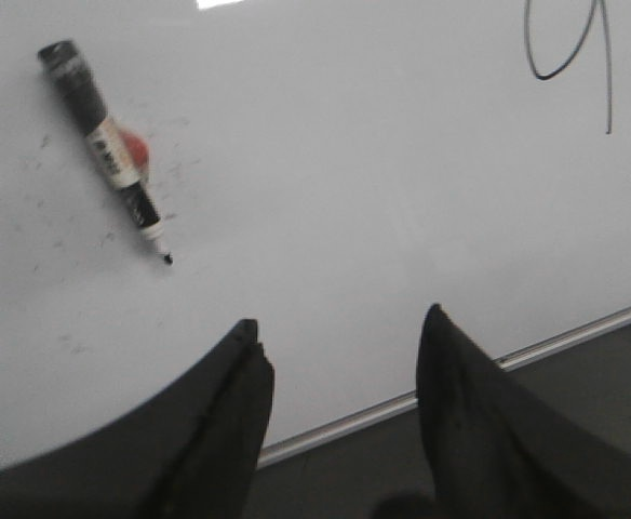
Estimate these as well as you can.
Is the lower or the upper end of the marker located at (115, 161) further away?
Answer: the lower end
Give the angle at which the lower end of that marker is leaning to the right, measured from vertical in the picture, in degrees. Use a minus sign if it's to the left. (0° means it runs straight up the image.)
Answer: 28
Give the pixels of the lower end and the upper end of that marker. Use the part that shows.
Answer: (170, 263) and (53, 43)
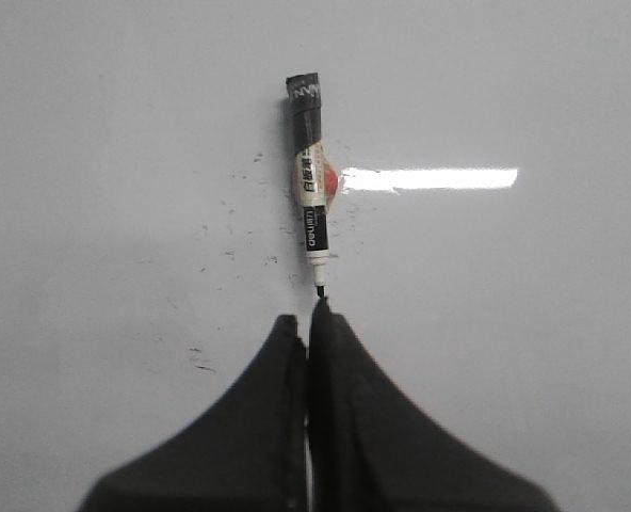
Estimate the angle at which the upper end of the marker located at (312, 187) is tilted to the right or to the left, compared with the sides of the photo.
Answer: 4 degrees to the left
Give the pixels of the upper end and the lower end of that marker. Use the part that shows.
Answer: (303, 73) and (320, 297)
